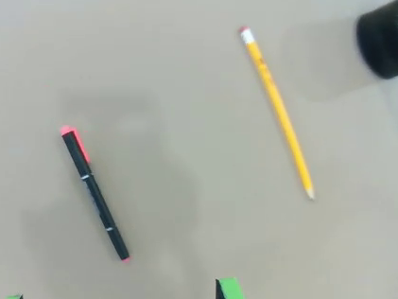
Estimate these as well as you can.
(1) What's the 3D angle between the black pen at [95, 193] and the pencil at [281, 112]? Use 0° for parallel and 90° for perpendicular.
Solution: 1 degree.
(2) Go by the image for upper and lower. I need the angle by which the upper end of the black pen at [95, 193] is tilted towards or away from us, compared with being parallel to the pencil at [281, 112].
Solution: 0 degrees.
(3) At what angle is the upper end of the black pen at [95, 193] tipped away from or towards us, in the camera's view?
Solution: 4 degrees towards.
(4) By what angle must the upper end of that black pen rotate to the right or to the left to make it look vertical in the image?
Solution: Turn it 24 degrees right.
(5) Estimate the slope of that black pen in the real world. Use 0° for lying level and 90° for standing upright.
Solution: 1 degree.
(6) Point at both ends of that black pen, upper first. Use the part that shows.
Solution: [65, 125] and [126, 261]
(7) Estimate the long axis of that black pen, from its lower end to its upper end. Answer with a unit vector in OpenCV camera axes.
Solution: x=-0.38, y=-0.92, z=-0.06
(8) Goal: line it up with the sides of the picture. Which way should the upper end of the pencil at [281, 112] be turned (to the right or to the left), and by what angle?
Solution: Turn it 22 degrees right.
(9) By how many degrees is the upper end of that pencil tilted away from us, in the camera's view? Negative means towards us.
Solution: -4
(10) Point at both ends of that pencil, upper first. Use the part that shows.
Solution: [241, 27] and [312, 199]
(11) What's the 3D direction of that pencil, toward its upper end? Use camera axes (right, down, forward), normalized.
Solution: x=-0.40, y=-0.92, z=-0.07
